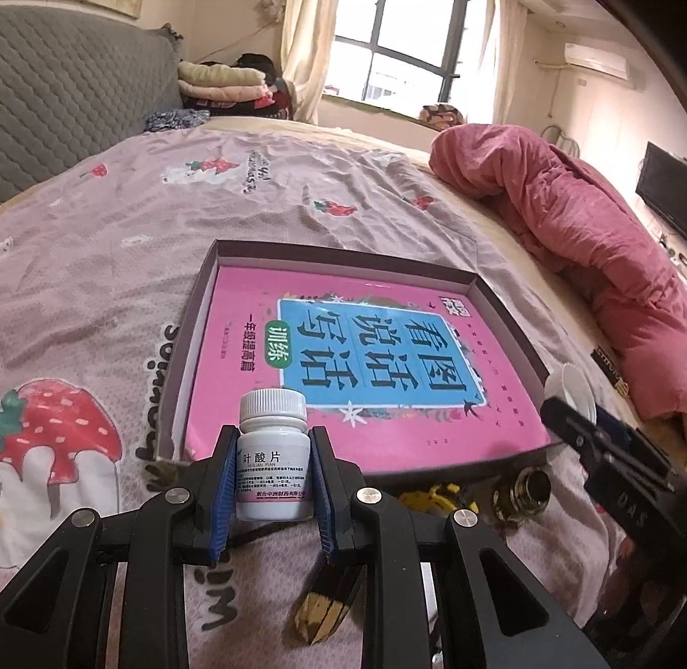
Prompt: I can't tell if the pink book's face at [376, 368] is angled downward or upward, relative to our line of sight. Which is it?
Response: Up.

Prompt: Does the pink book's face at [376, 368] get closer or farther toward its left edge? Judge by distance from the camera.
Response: Closer.

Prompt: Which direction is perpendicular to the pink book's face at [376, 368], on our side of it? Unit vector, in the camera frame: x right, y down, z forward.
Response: x=0.24, y=-0.73, z=-0.64

